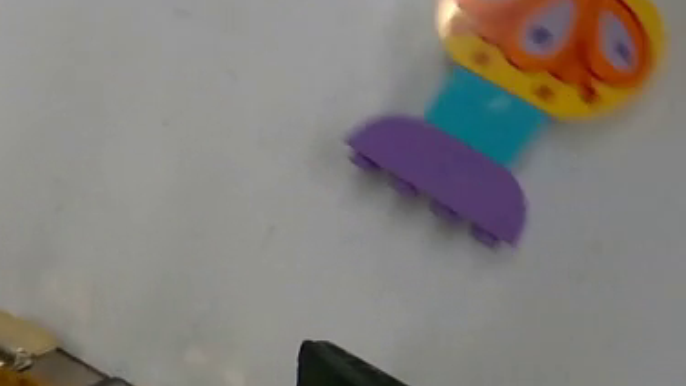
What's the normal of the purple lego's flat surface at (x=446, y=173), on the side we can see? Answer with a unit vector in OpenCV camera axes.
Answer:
[-0.16, 0.04, -0.99]
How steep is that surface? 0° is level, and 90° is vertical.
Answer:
0°
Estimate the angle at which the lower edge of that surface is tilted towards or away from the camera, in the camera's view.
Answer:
1° away
